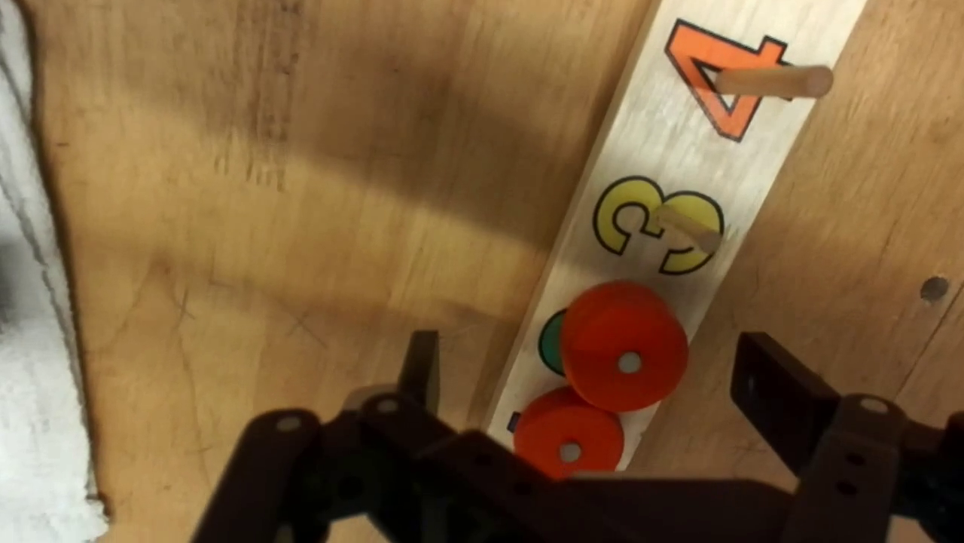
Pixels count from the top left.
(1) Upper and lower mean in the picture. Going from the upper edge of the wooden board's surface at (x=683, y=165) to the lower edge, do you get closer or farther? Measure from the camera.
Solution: farther
